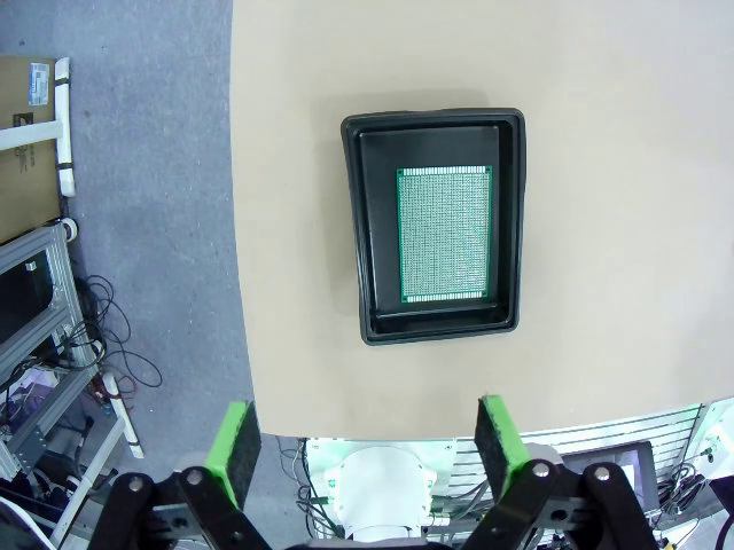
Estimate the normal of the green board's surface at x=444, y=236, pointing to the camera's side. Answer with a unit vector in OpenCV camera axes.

(0.00, 0.38, -0.93)

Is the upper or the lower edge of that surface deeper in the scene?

lower

